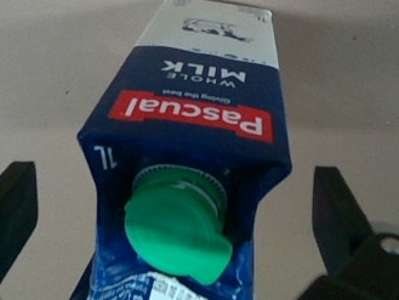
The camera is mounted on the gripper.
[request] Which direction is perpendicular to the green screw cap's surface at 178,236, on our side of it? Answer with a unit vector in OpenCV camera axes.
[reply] (-0.14, 0.45, -0.88)
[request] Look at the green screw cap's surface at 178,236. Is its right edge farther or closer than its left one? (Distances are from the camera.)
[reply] closer
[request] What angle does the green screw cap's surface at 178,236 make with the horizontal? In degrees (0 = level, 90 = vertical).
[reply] 6 degrees
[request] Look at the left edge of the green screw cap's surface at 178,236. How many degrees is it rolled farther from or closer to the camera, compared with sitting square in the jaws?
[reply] farther from the camera by 7 degrees
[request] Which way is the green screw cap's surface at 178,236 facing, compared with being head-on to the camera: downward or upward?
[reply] downward
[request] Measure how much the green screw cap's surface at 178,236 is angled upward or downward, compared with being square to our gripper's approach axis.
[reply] downward by 6 degrees
